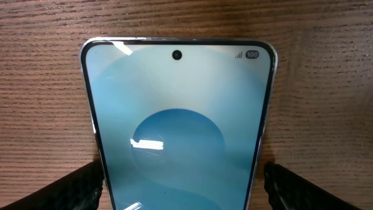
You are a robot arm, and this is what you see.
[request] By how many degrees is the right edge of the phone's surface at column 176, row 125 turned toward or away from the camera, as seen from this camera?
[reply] toward by 3 degrees
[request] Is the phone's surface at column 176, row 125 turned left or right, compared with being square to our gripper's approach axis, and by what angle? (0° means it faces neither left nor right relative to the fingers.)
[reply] right by 1 degree
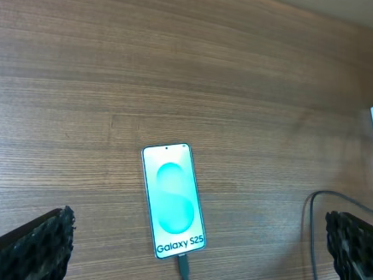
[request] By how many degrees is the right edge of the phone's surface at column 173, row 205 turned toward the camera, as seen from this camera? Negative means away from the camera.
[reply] -14
